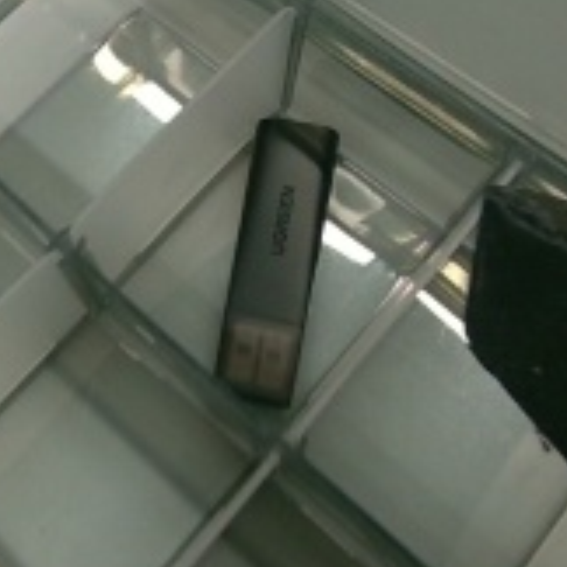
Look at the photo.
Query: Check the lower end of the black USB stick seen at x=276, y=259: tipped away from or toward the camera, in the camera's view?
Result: toward the camera
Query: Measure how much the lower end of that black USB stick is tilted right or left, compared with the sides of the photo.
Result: 11 deg left
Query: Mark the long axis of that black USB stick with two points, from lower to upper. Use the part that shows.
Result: x=249, y=397 and x=302, y=124
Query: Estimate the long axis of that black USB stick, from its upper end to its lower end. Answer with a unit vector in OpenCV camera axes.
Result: [-0.19, 0.95, -0.24]
